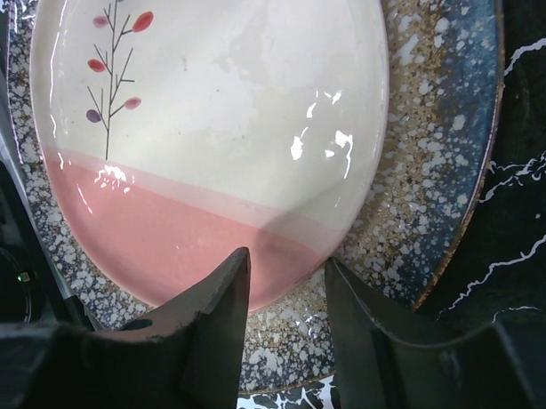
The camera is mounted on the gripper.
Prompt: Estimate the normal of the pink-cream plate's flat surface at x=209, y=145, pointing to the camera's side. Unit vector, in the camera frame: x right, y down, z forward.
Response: x=-0.46, y=0.14, z=-0.88

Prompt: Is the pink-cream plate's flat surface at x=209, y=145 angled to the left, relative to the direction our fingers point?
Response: yes

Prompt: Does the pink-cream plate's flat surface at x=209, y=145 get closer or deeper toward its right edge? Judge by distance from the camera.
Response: closer

